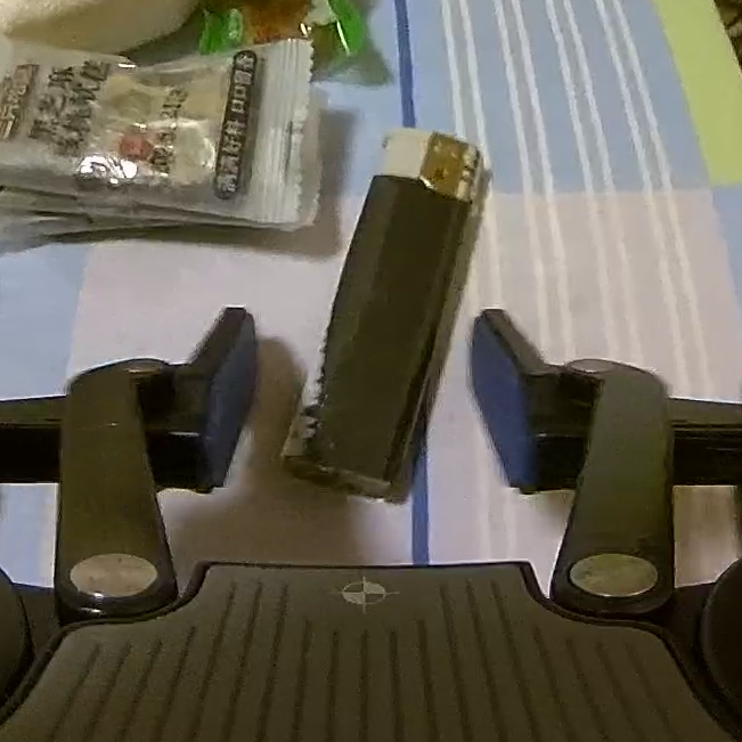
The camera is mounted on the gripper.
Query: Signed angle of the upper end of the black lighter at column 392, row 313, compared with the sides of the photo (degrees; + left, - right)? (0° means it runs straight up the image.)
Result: -15
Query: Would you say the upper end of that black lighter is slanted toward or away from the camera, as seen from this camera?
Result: Away from the camera.
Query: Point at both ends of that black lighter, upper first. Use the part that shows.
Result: column 439, row 133 and column 343, row 491
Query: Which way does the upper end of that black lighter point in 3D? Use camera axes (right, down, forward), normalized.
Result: (0.25, -0.90, 0.35)
